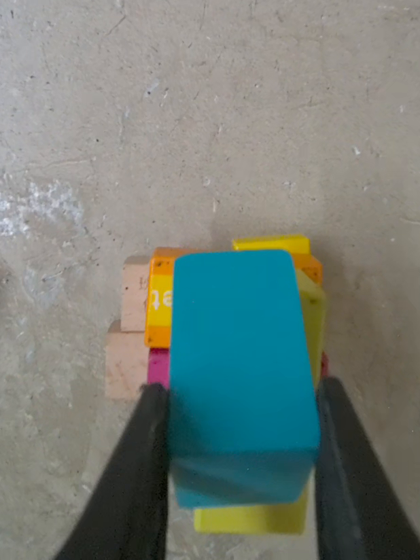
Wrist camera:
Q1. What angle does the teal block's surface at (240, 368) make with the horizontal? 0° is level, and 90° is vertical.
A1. 42°

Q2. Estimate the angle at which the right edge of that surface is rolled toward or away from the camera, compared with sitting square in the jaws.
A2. toward by 2°

